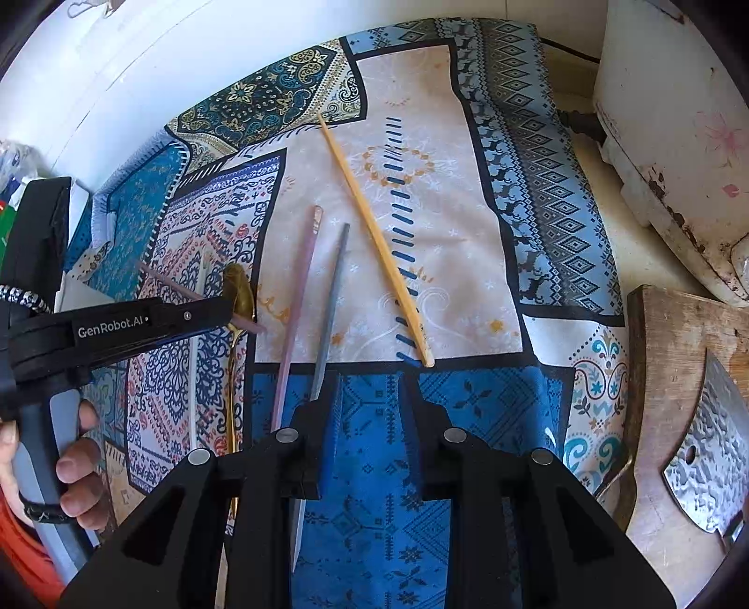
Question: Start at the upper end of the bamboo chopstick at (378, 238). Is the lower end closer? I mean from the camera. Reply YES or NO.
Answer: YES

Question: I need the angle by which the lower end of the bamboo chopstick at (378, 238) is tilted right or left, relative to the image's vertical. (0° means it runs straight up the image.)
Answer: Right by 24 degrees.

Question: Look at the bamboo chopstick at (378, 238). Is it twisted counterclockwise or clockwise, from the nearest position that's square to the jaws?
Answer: Counterclockwise.

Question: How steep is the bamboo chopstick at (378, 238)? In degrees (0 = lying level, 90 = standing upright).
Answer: 2 degrees.

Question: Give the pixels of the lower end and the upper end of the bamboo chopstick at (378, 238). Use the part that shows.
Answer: (432, 366) and (318, 114)

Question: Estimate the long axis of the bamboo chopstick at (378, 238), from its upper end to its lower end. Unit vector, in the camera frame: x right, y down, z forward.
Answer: (0.34, 0.88, -0.34)

